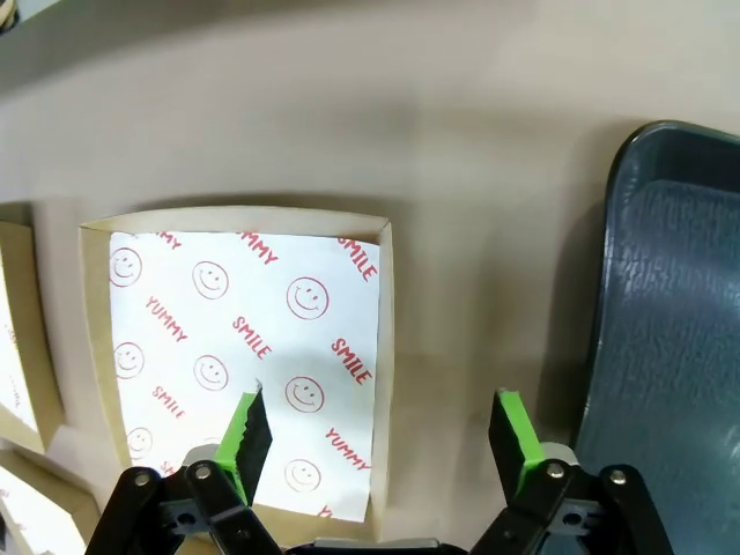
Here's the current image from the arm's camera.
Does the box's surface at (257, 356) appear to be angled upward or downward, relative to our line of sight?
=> downward
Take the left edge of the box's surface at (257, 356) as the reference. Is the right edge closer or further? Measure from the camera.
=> closer
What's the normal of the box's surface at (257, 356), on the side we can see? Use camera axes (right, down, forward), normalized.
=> (-0.14, 0.18, -0.97)
